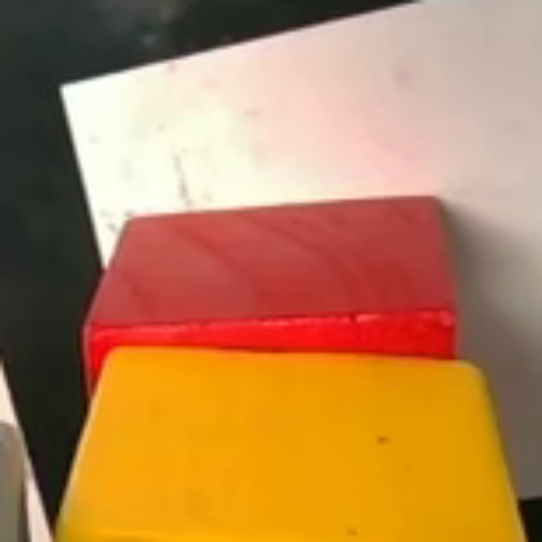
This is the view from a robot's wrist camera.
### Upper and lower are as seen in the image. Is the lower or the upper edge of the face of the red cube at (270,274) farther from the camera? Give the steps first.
Normal (right, down, forward): x=-0.05, y=-0.93, z=-0.36
Result: the upper edge

